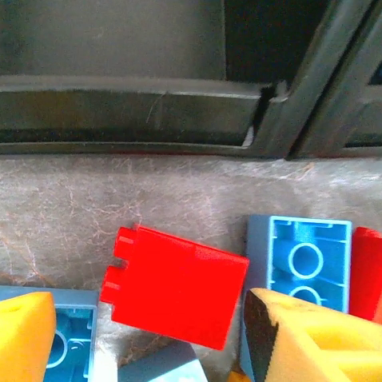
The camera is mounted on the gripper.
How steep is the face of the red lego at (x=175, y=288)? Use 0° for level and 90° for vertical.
4 degrees
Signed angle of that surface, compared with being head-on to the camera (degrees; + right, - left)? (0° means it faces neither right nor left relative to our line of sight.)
10
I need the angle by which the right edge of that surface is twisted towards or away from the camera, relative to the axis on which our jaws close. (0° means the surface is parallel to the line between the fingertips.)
5 degrees away
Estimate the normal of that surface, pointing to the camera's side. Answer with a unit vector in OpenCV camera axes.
[0.21, 0.04, -0.98]
